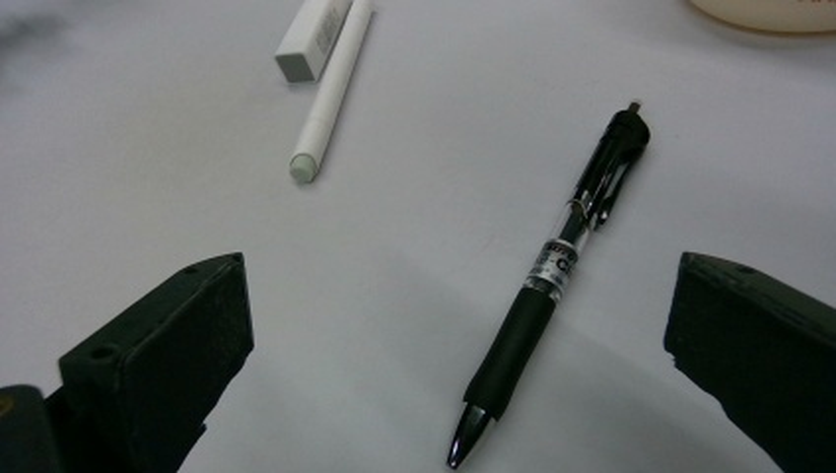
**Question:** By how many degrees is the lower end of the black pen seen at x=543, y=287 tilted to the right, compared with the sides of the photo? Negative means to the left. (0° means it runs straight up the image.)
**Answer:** -28

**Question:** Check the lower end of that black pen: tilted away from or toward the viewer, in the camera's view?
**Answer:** Toward

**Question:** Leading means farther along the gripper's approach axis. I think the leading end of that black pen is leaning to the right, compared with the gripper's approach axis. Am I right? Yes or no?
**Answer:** Yes

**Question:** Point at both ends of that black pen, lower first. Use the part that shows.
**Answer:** x=448, y=465 and x=640, y=104

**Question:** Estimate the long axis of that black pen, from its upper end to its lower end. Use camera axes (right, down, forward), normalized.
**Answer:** x=-0.54, y=0.74, z=-0.41

